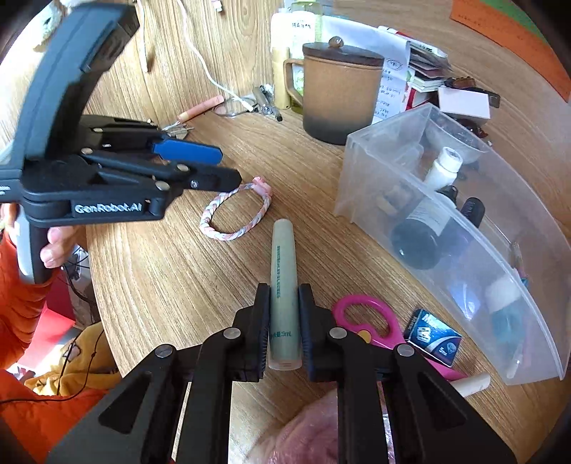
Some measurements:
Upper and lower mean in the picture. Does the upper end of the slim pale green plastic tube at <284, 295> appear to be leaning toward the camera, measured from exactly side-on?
No.
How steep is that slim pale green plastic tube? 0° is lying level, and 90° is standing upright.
16°.
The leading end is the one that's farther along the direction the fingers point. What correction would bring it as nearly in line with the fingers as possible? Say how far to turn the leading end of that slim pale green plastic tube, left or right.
Turn it left by 1°.
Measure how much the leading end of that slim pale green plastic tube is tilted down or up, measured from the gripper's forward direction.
Up by 27°.
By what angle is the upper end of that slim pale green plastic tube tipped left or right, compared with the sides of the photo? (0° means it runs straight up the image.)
0°.
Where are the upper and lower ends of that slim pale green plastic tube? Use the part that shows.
<284, 218> and <284, 371>
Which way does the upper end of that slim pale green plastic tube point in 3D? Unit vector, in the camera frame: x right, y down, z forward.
[0.00, -0.65, 0.76]
